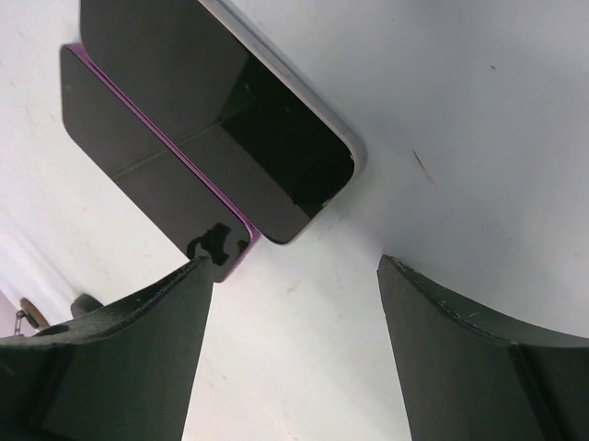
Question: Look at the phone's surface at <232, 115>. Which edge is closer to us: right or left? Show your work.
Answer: Normal (right, down, forward): x=-0.54, y=0.47, z=-0.69
Result: The right edge

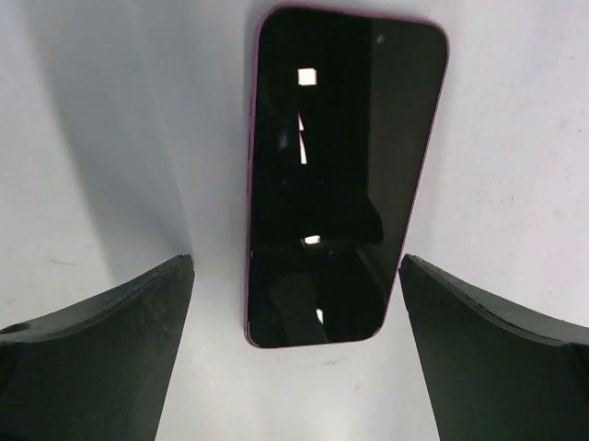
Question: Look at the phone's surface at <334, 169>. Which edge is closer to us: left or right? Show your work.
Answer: Normal (right, down, forward): x=0.21, y=0.40, z=-0.89
Result: The left edge

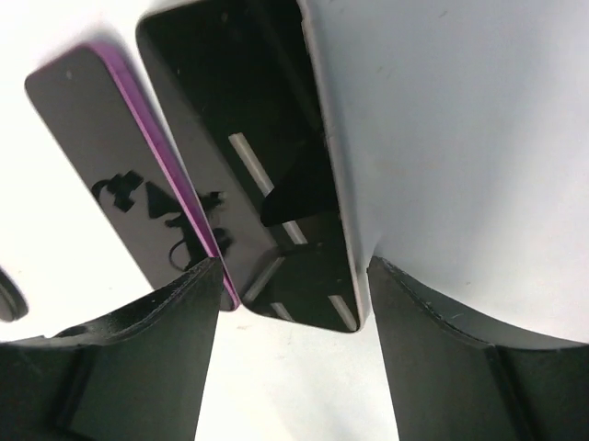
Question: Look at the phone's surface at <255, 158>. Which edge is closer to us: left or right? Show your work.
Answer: Normal (right, down, forward): x=-0.38, y=0.52, z=-0.77
Result: The right edge

